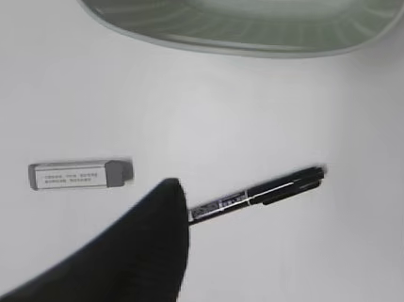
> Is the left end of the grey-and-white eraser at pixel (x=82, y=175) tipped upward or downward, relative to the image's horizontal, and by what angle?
3 degrees down
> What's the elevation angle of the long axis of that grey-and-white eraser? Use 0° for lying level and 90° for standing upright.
0 degrees
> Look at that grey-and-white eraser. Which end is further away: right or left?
left
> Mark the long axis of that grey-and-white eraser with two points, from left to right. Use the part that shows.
(x=29, y=177) and (x=132, y=172)
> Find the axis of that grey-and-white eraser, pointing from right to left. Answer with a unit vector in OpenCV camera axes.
[-0.97, 0.04, 0.25]
